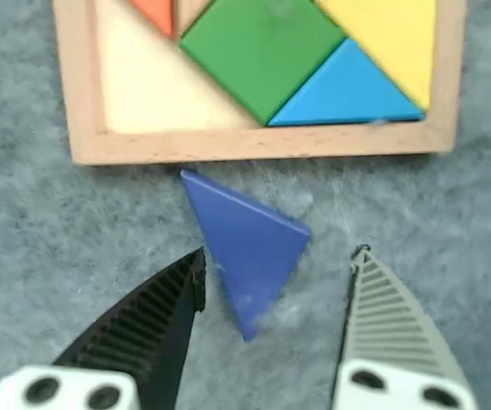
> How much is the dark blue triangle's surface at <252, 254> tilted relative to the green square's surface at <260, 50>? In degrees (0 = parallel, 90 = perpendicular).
1 degree
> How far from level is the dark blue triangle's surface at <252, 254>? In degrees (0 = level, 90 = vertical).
0 degrees
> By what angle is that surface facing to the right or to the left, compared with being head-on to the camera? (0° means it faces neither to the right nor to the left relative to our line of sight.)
5 degrees to the right
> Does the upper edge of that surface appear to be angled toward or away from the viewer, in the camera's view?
toward the viewer
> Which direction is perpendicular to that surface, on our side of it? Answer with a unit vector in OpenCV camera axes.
[0.06, 0.21, -0.98]
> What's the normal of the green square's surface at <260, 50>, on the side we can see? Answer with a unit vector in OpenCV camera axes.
[0.05, 0.20, -0.98]
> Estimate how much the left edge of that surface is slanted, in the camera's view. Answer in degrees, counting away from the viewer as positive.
-5
